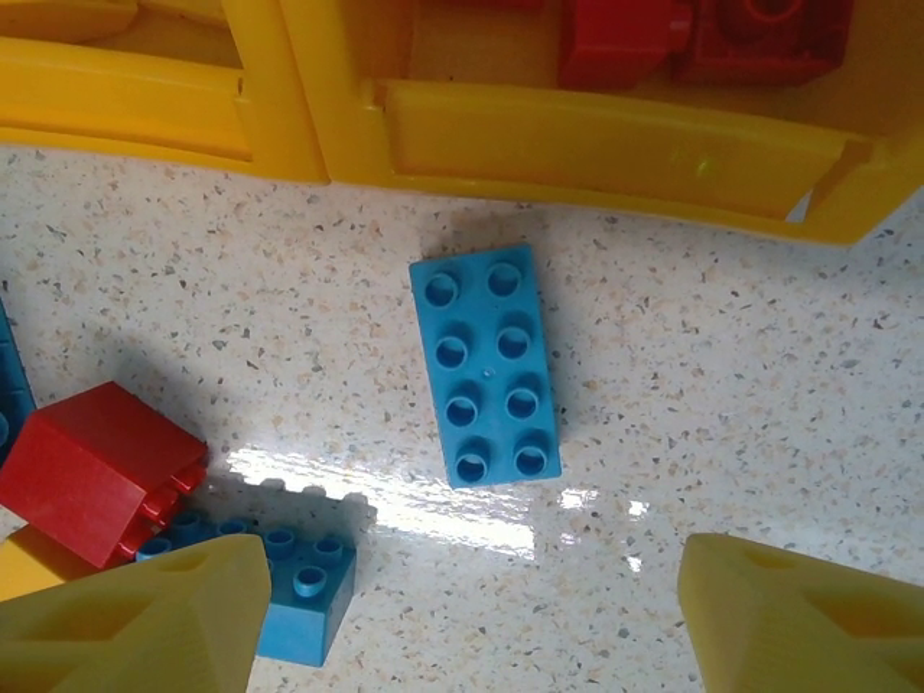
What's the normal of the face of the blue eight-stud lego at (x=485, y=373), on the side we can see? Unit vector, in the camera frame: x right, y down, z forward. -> x=-0.08, y=0.19, z=-0.98
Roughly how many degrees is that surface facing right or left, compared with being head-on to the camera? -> Left by 2 degrees
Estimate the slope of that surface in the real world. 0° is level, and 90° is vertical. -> 2 degrees
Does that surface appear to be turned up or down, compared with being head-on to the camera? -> Down
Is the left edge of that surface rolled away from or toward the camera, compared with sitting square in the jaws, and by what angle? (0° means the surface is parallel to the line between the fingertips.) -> Away by 4 degrees
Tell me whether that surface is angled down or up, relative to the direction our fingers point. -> Up
